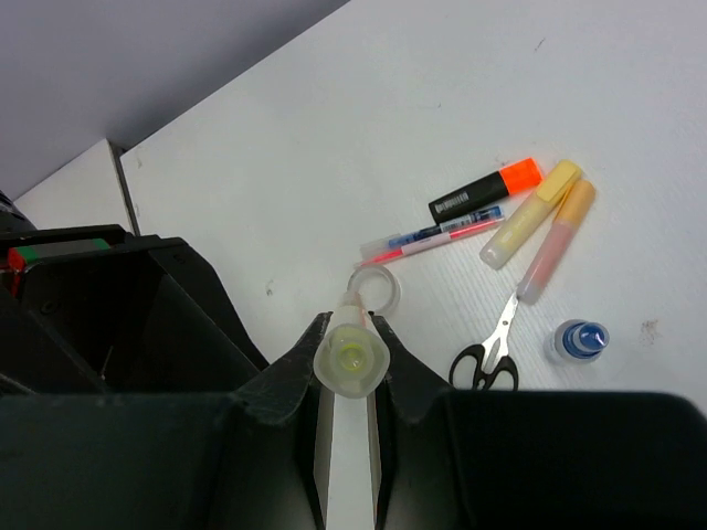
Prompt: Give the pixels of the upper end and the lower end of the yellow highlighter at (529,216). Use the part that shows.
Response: (575,164) and (486,263)

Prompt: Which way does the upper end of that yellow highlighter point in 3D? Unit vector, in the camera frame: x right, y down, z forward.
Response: (0.65, -0.75, -0.13)

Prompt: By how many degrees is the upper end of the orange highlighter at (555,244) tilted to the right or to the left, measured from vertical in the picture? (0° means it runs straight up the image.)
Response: Right by 28°

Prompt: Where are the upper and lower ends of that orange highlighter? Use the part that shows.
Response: (588,181) and (523,302)

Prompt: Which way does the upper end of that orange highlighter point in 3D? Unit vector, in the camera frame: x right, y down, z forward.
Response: (0.49, -0.87, 0.04)

